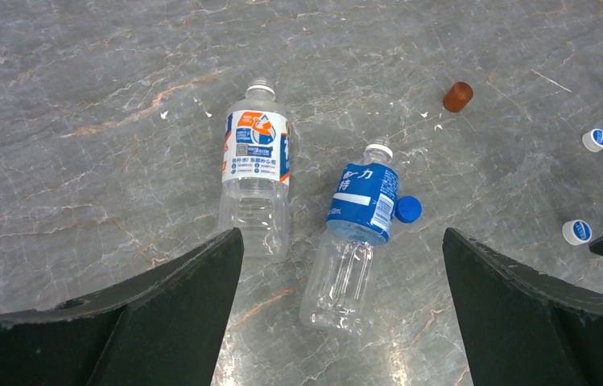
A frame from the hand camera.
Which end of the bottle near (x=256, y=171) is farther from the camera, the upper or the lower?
upper
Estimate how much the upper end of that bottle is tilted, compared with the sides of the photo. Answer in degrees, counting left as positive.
-1
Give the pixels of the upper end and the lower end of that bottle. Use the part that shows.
(x=258, y=78) and (x=254, y=262)
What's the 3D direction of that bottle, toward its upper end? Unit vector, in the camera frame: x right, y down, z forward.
[-0.02, -0.96, 0.28]
